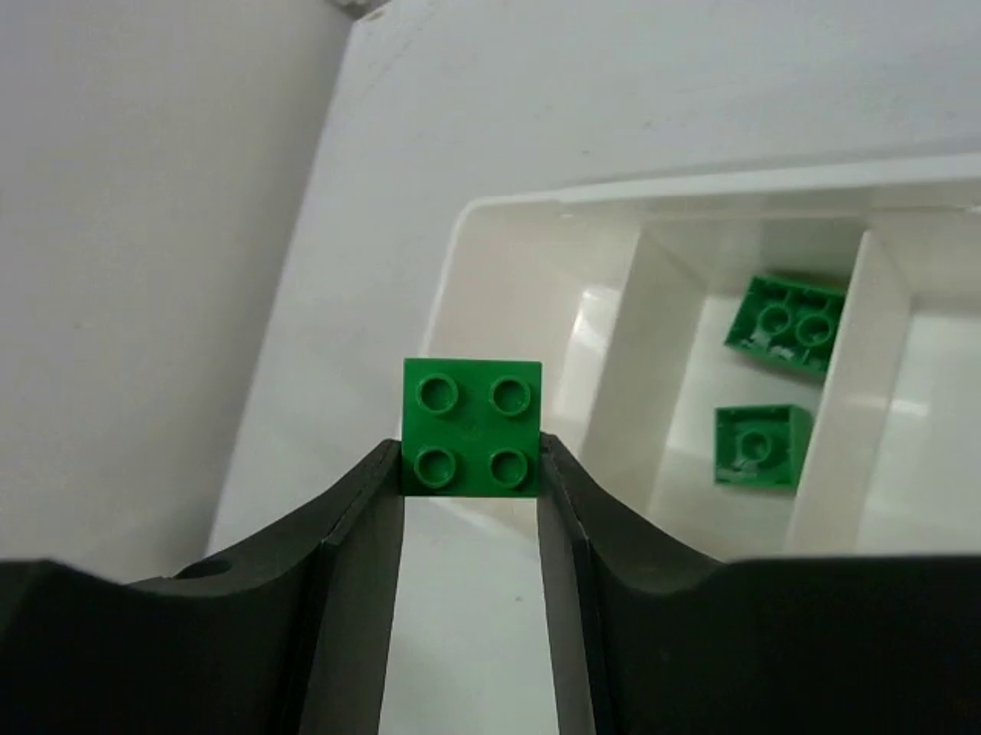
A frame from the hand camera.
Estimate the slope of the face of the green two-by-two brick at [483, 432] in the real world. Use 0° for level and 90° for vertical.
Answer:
53 deg
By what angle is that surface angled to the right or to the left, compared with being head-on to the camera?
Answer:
To the right by 4 deg
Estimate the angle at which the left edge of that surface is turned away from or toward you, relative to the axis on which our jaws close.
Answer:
Toward me by 5 deg
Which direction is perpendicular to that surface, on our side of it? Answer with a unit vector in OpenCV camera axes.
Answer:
(0.08, -0.03, -1.00)
